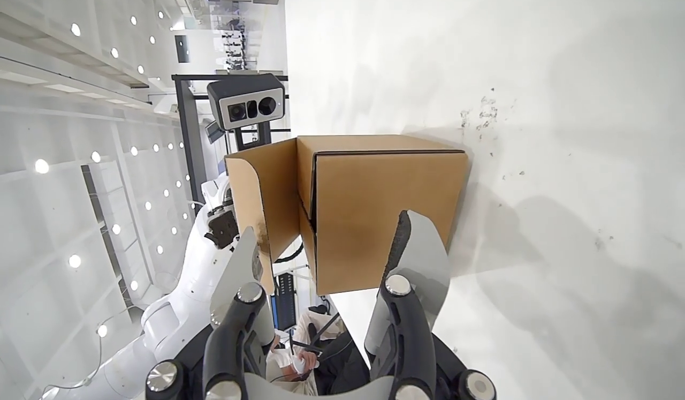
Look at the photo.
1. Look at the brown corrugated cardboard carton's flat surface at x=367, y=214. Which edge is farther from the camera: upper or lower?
the lower edge
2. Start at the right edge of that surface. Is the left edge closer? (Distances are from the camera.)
yes
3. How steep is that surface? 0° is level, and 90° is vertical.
84°
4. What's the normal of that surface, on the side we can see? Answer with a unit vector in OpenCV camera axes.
[0.23, 0.41, -0.88]
